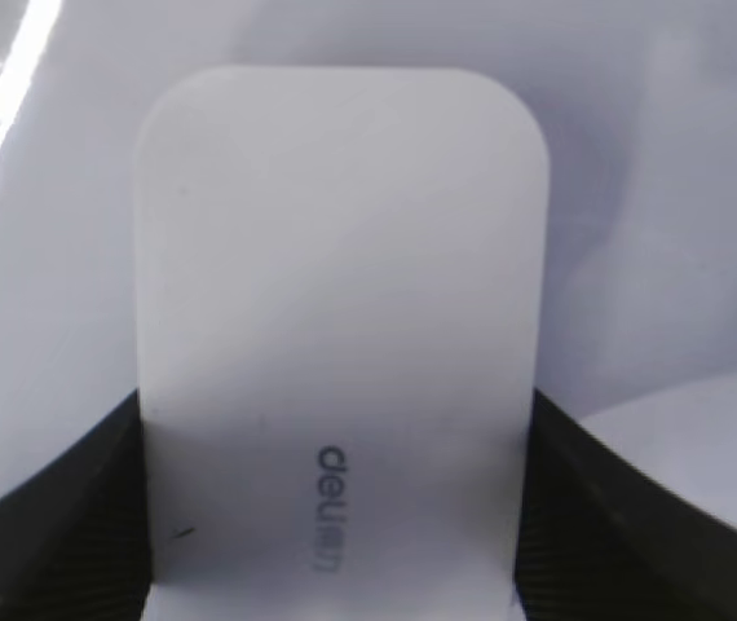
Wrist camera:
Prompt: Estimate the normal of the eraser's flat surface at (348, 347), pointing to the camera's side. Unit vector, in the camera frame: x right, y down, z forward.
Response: [0.05, 0.24, -0.97]

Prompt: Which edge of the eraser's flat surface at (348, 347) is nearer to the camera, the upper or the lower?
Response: the upper edge

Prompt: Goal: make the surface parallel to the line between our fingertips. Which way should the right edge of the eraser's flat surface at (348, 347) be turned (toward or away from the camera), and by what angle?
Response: turn it 2° away from the camera

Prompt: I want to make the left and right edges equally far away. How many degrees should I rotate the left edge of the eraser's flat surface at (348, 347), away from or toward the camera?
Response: turn it 1° away from the camera

